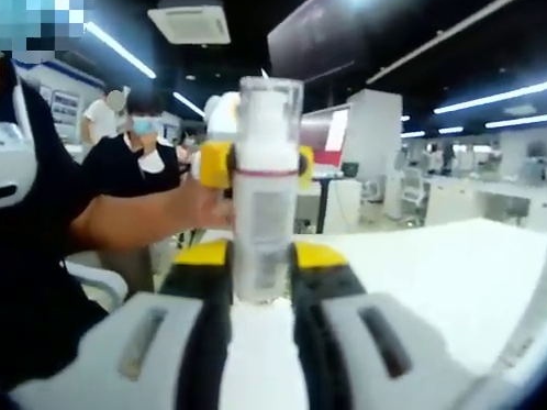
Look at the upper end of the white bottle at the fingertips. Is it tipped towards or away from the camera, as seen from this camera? towards the camera
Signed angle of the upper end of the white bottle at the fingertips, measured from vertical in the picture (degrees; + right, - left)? 3
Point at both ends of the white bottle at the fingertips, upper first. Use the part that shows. column 270, row 78 and column 258, row 302
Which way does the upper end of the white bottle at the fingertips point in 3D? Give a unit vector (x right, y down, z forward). x=0.06, y=-0.95, z=-0.32
